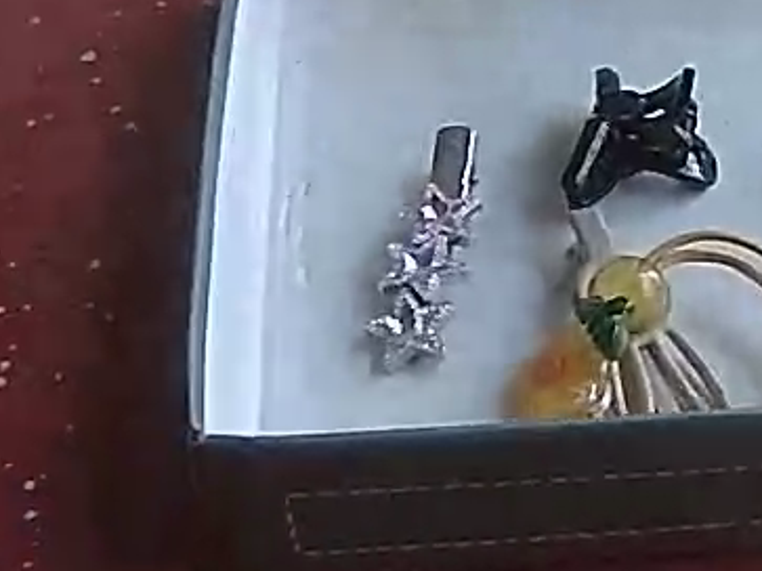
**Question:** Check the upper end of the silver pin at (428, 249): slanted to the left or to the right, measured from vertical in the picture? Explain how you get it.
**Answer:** Ends: upper (468, 127); lower (388, 371)
Result: right

